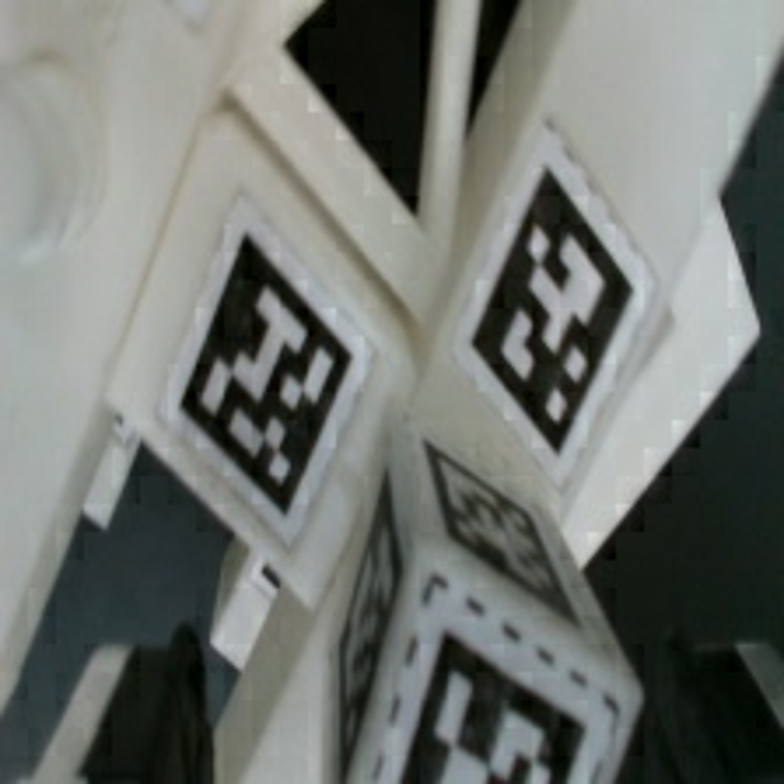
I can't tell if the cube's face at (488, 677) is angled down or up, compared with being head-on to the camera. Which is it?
down

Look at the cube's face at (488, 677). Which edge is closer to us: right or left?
left

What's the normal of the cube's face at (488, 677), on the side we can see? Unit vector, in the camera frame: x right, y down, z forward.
(0.07, 0.28, -0.96)

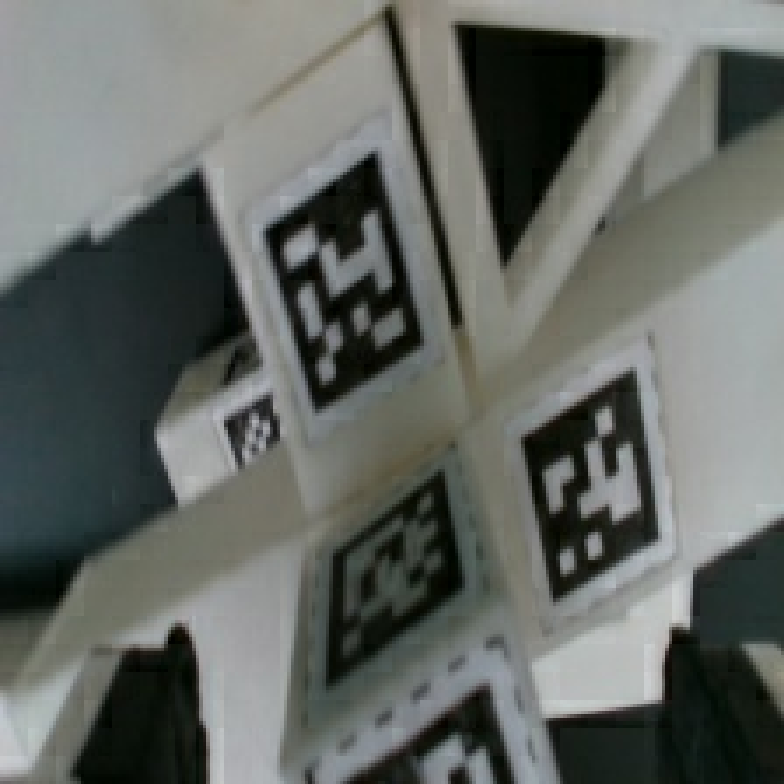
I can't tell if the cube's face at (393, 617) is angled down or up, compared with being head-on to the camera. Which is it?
up

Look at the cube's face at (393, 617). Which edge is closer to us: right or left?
right

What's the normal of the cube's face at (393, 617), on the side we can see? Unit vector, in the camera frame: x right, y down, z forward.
(-0.40, -0.85, -0.33)

